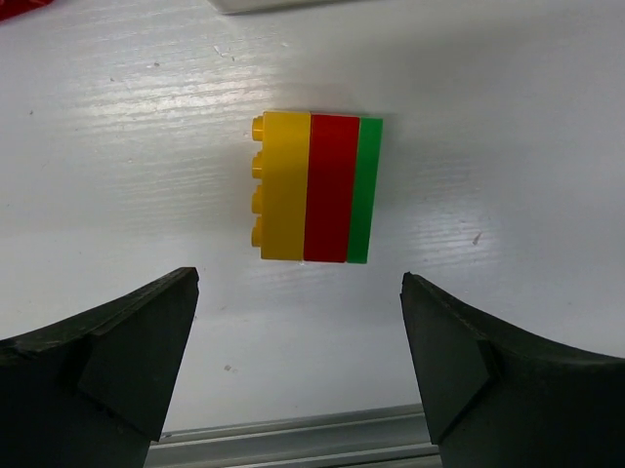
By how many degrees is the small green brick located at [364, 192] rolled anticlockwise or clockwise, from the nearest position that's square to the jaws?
4° clockwise
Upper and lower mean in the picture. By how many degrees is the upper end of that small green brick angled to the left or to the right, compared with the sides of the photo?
7° right
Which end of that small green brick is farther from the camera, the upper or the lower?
lower
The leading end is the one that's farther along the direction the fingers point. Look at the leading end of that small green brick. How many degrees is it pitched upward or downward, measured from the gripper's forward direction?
60° up
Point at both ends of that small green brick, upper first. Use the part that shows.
[373, 118] and [356, 263]
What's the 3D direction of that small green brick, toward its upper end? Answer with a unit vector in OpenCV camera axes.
(0.07, -0.94, -0.34)
